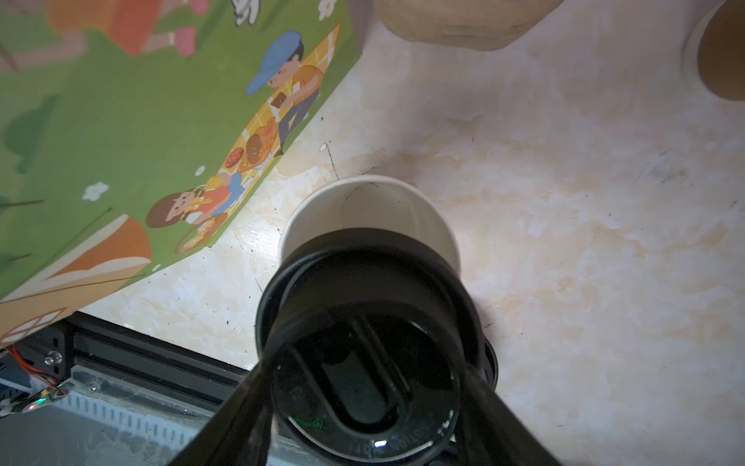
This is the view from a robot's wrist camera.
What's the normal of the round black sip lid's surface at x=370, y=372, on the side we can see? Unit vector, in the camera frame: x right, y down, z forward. [-0.03, 0.28, -0.96]
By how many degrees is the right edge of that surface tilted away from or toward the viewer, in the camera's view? toward the viewer by 3°
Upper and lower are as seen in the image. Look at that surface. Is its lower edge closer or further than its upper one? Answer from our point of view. further
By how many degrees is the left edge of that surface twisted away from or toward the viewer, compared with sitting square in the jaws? away from the viewer by 4°
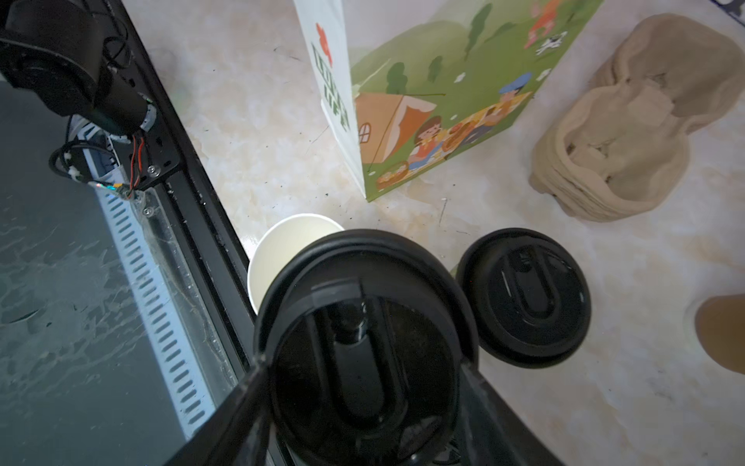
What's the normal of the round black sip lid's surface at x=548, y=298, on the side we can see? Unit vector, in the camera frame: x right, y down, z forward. [-0.01, -0.16, -0.99]
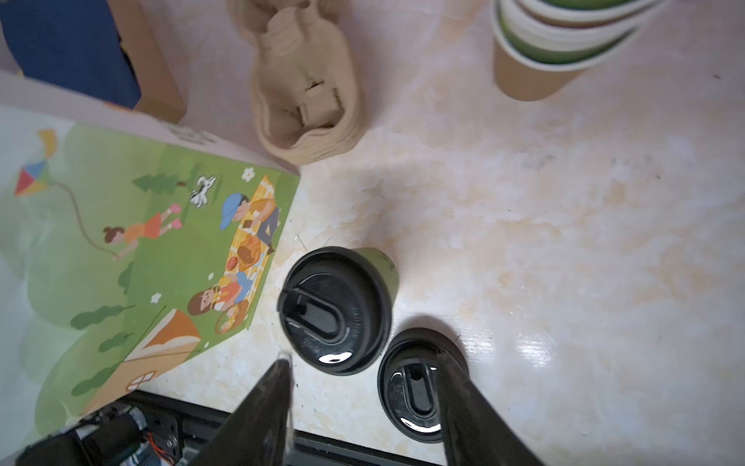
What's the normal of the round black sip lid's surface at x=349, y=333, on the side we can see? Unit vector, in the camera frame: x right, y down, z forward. [-0.27, 0.06, -0.96]
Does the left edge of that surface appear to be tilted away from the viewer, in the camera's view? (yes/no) yes
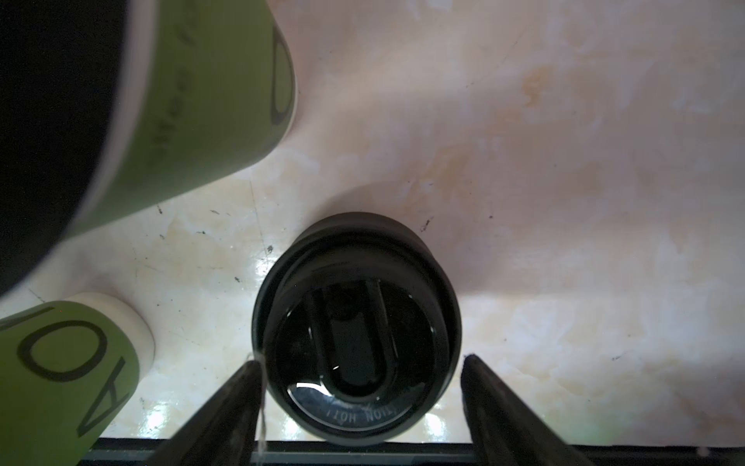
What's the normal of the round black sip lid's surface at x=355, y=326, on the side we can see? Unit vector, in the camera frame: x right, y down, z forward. [0.08, 0.21, -0.97]
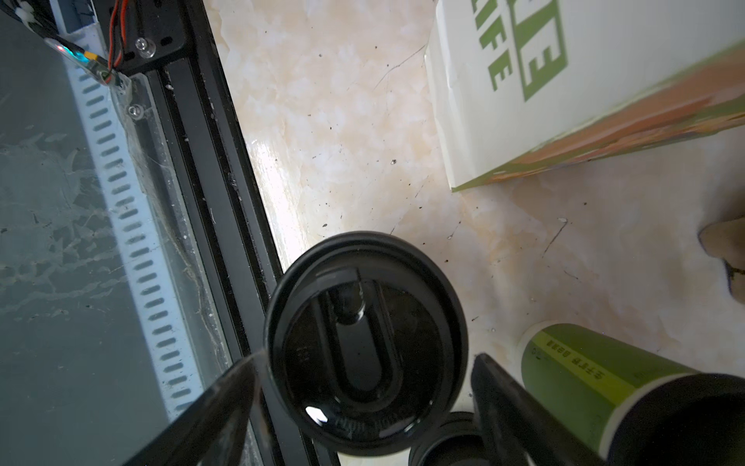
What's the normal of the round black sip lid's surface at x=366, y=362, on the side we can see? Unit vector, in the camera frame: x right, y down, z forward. [-0.02, 0.05, -1.00]
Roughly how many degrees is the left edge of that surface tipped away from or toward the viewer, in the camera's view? away from the viewer by 3°
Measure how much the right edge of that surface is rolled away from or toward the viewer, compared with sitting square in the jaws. toward the viewer by 4°
